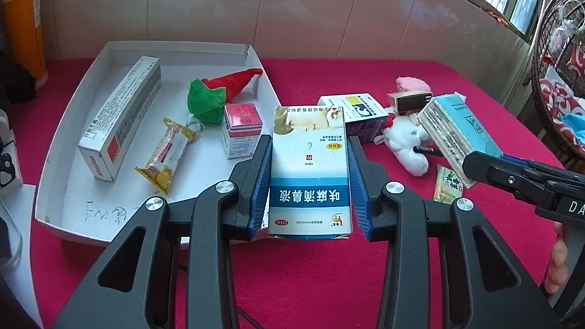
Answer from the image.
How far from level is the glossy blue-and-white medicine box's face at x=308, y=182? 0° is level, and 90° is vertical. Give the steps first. Normal (right, down, forward): (-0.06, -0.25, -0.96)
Up: (0.21, -0.61, -0.77)
Result: 28 degrees
